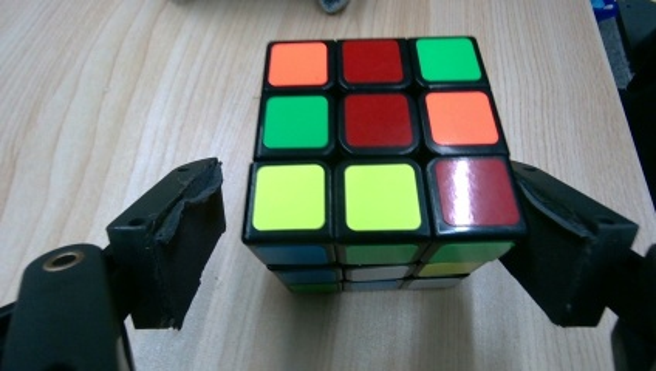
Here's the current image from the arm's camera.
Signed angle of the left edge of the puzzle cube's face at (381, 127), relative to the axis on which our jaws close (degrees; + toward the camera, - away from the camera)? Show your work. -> Normal (right, down, forward): [-0.03, -0.40, -0.92]
Line between the fingertips: [1.00, 0.00, 0.00]
Result: -2
